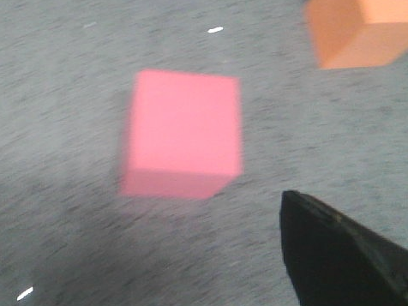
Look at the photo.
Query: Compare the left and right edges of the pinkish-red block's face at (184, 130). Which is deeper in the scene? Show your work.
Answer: Normal (right, down, forward): [0.27, -0.32, -0.91]
Result: Right
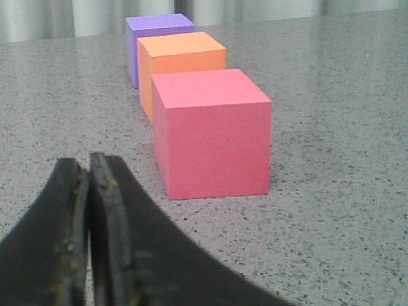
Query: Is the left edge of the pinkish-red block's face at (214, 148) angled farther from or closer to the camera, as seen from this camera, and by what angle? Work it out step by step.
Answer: Normal (right, down, forward): [0.20, 0.47, -0.86]
Result: 14° closer
